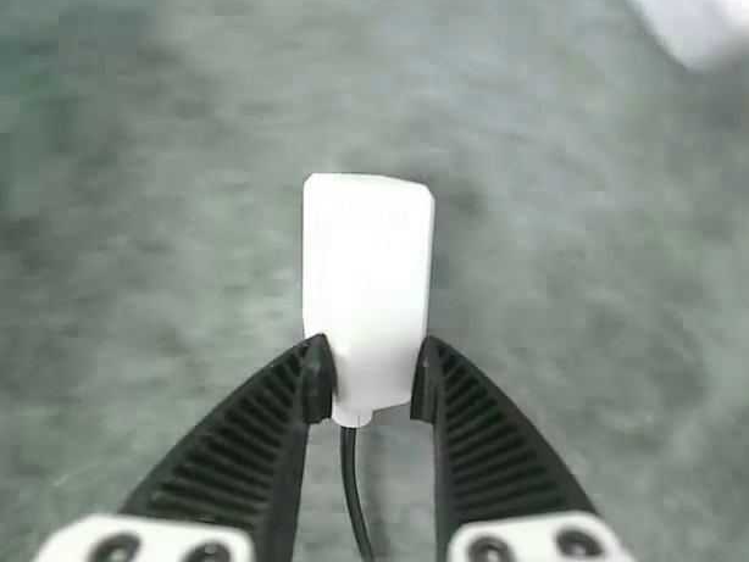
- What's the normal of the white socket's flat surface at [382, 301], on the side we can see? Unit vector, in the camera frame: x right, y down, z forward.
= [0.24, 0.30, -0.92]
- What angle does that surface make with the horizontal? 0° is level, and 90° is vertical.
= 17 degrees.
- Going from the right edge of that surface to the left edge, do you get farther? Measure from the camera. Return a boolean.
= False
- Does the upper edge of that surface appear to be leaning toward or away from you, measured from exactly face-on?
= Toward.
